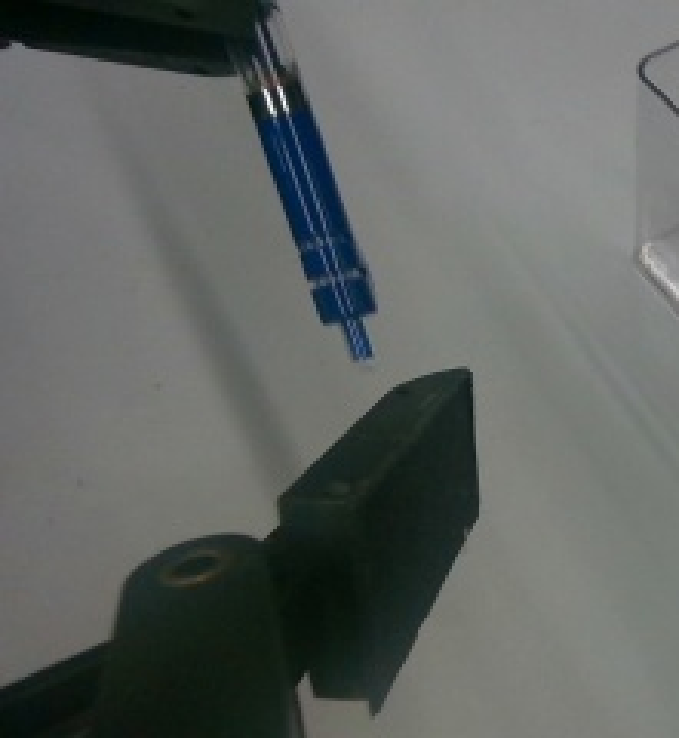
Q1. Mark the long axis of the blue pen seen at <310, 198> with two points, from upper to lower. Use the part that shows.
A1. <247, 9> and <364, 359>

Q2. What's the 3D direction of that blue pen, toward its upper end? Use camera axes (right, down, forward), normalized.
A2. [-0.30, -0.95, -0.01]

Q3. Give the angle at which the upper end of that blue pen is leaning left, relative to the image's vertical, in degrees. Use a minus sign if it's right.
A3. 19

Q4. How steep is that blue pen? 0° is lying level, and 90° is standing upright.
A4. 31°

